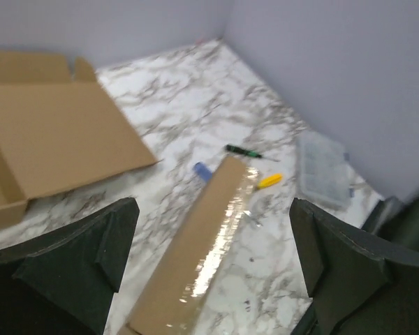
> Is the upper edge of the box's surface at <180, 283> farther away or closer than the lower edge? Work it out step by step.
Normal (right, down, forward): x=0.27, y=-0.55, z=-0.79
Result: farther away
